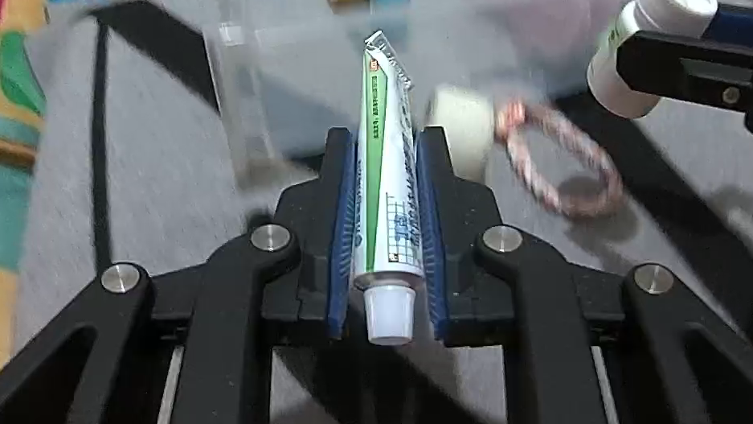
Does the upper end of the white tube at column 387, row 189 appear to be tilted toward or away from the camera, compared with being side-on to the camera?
Away from the camera.

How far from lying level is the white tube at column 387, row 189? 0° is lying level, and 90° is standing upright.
3 degrees.

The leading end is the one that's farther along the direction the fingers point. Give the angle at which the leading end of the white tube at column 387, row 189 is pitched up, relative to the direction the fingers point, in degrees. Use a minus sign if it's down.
19

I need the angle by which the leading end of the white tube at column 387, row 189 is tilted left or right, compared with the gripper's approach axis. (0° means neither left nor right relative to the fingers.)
Left by 1 degree.

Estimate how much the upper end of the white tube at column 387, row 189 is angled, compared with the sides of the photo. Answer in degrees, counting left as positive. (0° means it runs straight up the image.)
2

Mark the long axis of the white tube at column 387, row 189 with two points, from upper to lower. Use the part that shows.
column 382, row 31 and column 392, row 345

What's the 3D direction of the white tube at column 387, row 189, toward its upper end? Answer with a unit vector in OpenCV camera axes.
x=-0.01, y=-0.84, z=0.55

